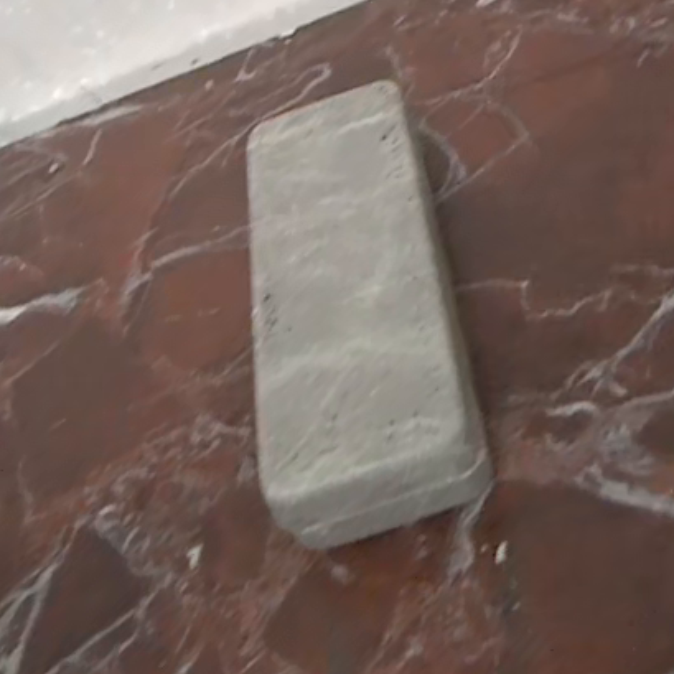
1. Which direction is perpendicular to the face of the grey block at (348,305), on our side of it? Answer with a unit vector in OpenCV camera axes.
[-0.32, -0.57, -0.76]
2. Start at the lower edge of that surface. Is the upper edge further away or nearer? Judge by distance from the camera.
further away
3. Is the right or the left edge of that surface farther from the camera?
left
